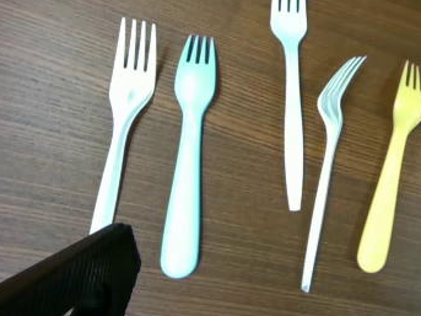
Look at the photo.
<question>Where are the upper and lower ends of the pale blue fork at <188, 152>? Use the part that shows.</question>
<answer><198, 36> and <178, 277></answer>
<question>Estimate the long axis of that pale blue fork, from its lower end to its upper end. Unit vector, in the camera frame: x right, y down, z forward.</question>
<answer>x=0.06, y=-1.00, z=0.00</answer>
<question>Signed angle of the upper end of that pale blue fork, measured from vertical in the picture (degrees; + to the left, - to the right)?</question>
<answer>-5</answer>
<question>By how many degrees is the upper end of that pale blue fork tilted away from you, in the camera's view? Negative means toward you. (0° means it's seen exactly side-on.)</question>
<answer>1</answer>
